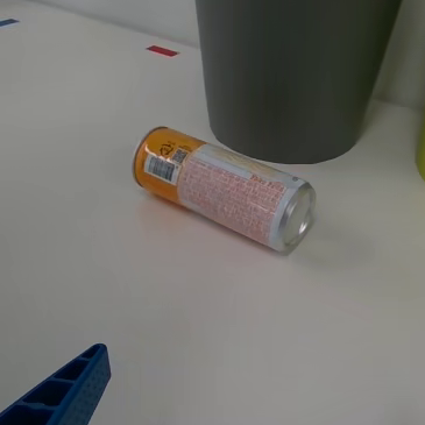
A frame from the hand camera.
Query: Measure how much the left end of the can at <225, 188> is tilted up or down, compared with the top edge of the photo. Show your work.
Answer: Ends: left <137, 147>; right <309, 228>
Result: 25° up
